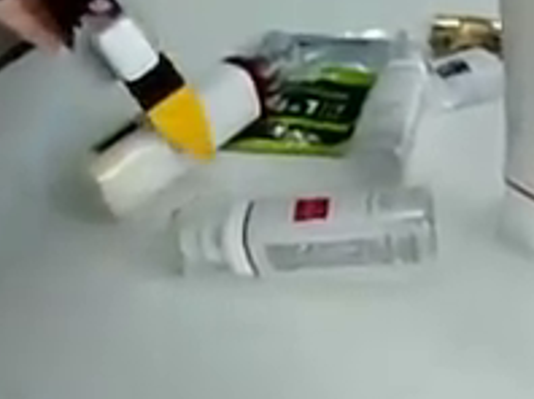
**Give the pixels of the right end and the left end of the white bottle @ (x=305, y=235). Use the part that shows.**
(x=434, y=226) and (x=175, y=242)

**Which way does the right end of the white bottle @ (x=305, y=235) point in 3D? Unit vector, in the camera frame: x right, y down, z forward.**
[0.95, -0.07, -0.30]

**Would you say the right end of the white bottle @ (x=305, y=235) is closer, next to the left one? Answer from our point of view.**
Yes.

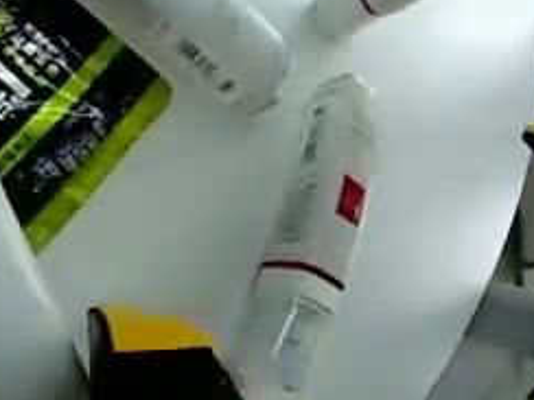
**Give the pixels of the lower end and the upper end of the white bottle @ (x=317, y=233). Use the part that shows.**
(x=260, y=384) and (x=348, y=74)

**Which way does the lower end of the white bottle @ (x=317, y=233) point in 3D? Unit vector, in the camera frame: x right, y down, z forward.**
[-0.27, 0.93, -0.26]

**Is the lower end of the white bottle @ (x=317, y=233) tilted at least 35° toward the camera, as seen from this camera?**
No.

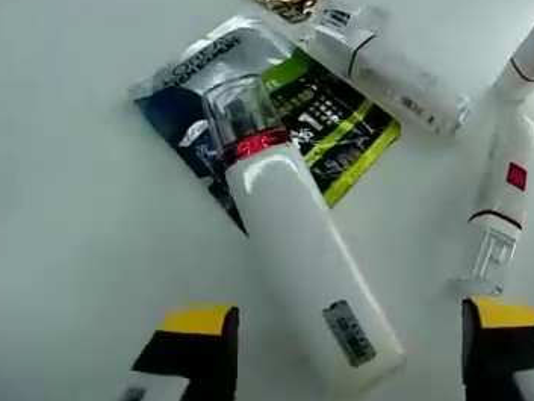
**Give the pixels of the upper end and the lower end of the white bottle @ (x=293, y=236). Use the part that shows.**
(x=229, y=80) and (x=369, y=385)

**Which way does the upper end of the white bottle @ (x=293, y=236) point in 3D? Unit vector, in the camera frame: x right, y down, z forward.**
[-0.36, -0.87, 0.33]

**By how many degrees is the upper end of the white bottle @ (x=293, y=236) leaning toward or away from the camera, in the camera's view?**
15° away from the camera.

